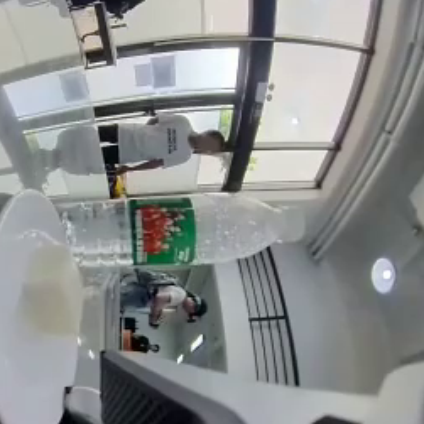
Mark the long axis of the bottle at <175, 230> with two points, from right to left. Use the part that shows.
<303, 224> and <60, 234>
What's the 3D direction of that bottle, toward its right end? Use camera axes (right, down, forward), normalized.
x=0.94, y=-0.04, z=0.33
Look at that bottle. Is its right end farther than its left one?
yes
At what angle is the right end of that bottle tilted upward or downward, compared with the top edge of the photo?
upward by 2 deg
